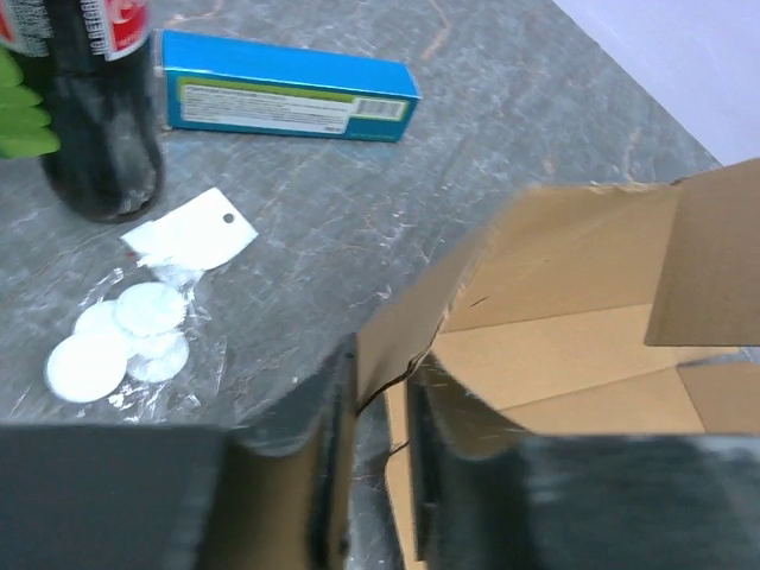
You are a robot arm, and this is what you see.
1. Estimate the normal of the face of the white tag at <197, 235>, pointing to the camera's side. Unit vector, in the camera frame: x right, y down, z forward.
[0.23, -0.39, -0.89]
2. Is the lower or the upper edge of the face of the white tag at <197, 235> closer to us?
the lower edge
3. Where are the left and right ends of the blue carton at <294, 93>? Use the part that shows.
<156, 78> and <418, 107>
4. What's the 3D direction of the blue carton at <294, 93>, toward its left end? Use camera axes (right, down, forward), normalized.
[-0.92, 0.06, -0.40]
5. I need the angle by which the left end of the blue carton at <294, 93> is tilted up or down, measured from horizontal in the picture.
up by 6 degrees
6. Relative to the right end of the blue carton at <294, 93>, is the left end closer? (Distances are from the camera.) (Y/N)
Y
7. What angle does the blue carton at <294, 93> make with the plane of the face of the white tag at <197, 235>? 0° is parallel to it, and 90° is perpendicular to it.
7 degrees
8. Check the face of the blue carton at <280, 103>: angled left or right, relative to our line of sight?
right
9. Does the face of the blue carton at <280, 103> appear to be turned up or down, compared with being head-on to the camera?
down
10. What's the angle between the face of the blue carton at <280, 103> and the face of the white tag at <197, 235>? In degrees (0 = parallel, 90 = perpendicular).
83 degrees
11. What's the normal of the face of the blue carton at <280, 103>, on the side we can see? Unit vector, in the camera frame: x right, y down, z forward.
[0.27, 0.85, -0.45]
